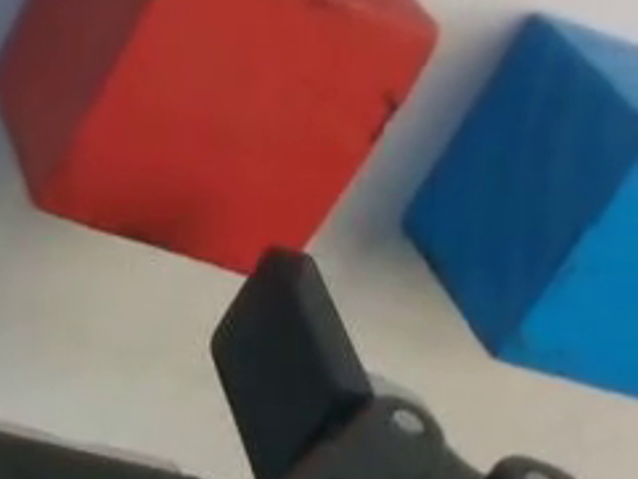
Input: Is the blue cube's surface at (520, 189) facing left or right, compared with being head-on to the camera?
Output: Left.
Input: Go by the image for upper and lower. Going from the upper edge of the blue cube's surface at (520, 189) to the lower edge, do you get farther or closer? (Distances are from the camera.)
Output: Closer.
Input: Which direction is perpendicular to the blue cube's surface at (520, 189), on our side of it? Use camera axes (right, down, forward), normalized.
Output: [-0.83, -0.24, -0.50]
